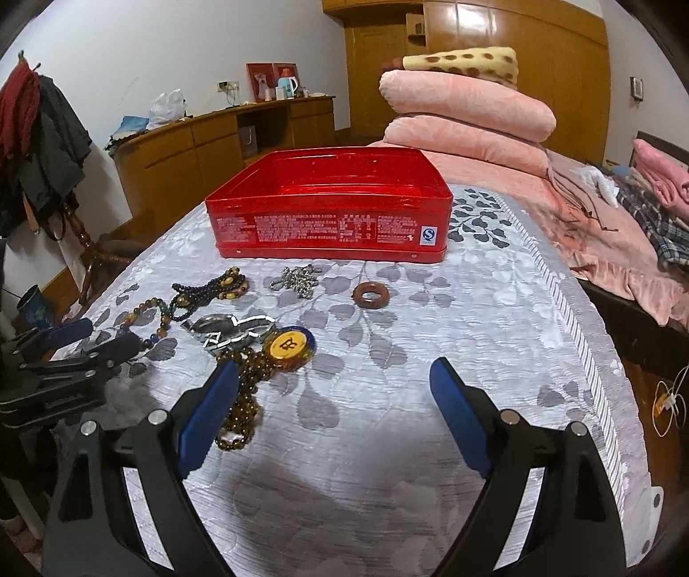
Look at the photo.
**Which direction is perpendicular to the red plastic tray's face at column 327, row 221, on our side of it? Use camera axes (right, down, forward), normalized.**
[-0.10, 0.64, -0.76]

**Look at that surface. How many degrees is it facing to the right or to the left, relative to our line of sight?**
To the left by 10 degrees.

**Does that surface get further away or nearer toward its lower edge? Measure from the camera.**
Further away.

